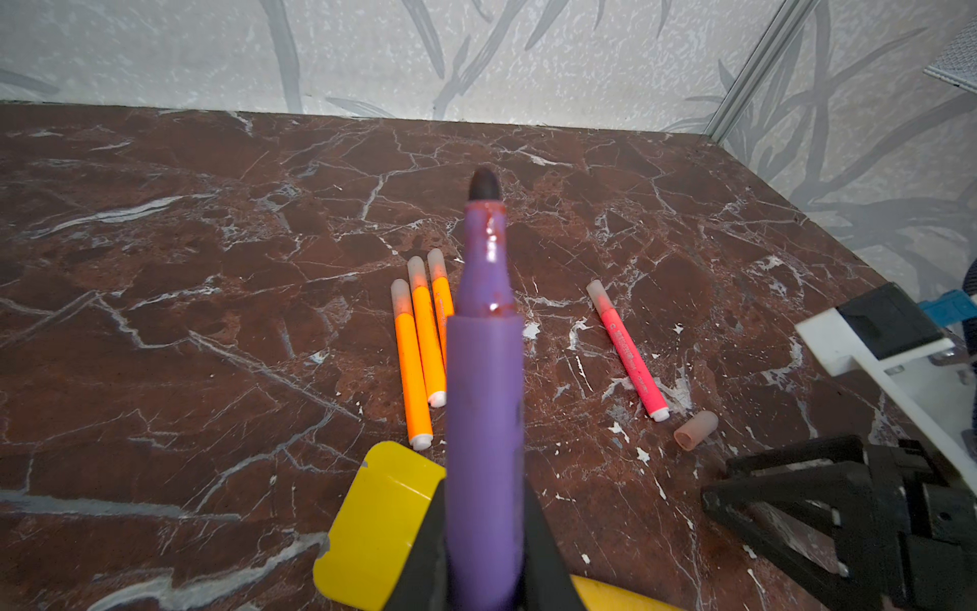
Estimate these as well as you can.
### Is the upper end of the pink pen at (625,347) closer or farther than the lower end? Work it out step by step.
Ends: upper (591,282); lower (663,420)
Axis, lower to upper (right, down, forward): [-0.23, -0.77, 0.60]
Result: Farther.

